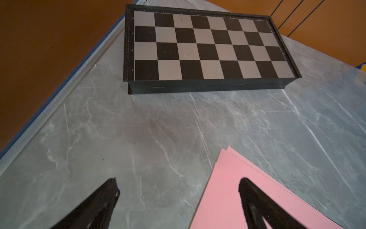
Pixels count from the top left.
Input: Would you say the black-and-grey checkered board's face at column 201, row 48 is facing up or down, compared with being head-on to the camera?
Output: up
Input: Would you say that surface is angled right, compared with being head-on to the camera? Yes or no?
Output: yes
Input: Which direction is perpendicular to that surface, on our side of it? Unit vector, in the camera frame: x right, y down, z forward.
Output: x=0.18, y=-0.35, z=-0.92
